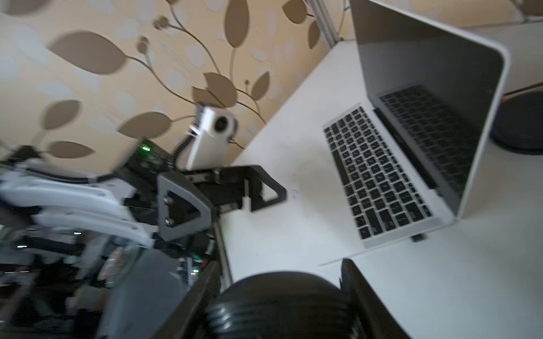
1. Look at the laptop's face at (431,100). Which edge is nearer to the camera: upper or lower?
the upper edge
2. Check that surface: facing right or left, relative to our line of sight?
left
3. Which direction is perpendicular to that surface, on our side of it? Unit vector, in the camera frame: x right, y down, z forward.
[-0.85, 0.40, 0.34]
